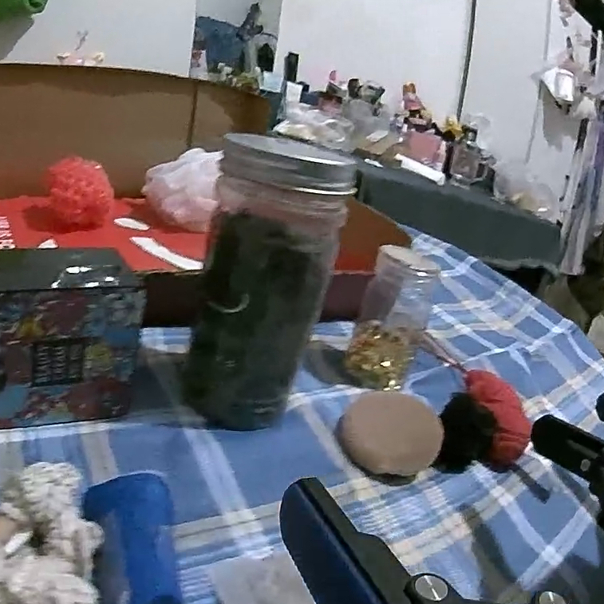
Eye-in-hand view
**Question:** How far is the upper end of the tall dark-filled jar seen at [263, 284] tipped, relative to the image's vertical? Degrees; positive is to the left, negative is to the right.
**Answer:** -14

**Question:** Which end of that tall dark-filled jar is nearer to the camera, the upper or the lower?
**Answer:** The upper end.

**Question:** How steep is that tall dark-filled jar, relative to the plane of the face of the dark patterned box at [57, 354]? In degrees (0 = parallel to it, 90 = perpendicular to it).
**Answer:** 1 degree.

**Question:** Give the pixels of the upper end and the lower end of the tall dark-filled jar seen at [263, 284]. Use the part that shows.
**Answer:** [293, 140] and [223, 426]

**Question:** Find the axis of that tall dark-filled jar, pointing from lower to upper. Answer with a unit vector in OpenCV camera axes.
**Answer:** [0.27, -0.89, -0.38]

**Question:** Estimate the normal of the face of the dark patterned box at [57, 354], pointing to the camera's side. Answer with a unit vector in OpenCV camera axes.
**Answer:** [0.57, 0.48, -0.66]

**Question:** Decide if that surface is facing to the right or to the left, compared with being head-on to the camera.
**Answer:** To the right.

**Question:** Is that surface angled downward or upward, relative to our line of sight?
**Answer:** Downward.

